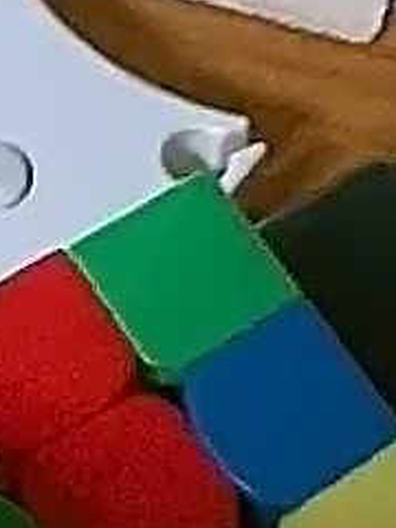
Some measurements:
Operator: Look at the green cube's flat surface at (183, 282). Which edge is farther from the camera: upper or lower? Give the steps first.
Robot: Normal (right, down, forward): x=0.07, y=-0.42, z=-0.91
Result: Upper
